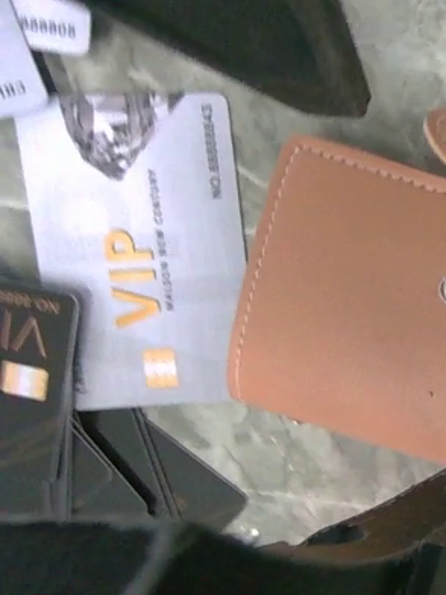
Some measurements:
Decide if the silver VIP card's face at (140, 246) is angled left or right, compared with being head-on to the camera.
left
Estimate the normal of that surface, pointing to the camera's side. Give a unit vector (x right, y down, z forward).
x=-0.45, y=0.05, z=-0.89
